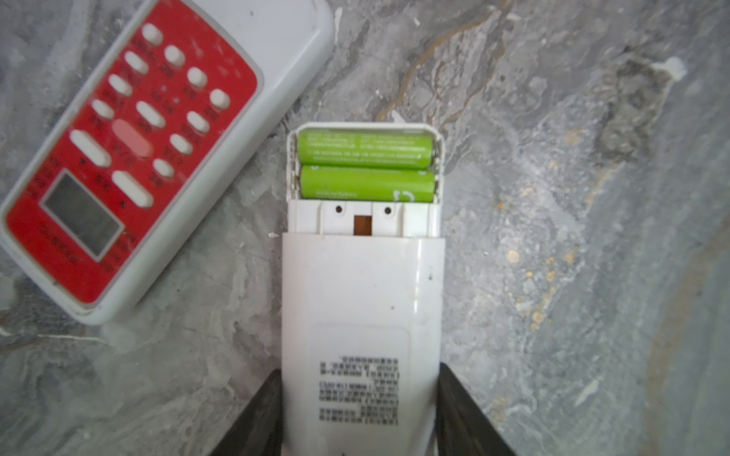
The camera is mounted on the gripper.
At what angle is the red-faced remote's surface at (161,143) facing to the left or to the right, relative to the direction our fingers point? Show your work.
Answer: Normal (right, down, forward): x=-0.01, y=0.03, z=-1.00
Fingers: x=-0.04, y=-0.42, z=0.90
Result: 3 degrees left
